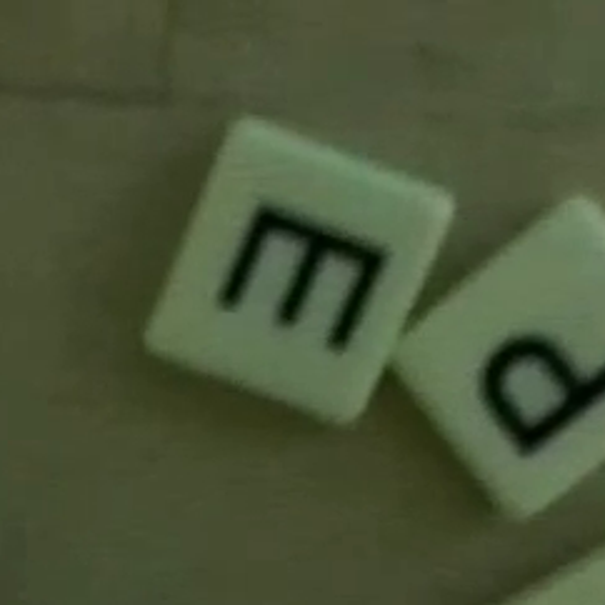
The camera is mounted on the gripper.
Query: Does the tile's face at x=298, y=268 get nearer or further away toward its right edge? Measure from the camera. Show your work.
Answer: Normal (right, down, forward): (0.19, 0.08, -0.98)
Result: Further away.
